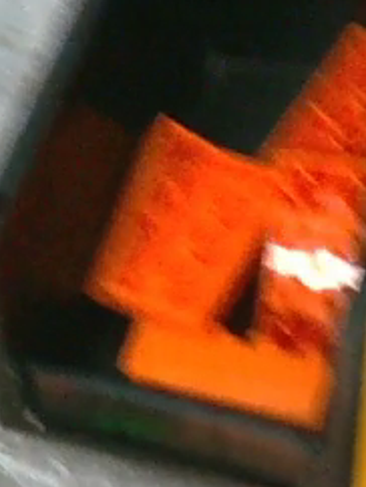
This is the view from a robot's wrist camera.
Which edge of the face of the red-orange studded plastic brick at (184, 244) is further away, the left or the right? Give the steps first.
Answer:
Normal (right, down, forward): (-0.28, -0.51, -0.81)
Result: The left edge.
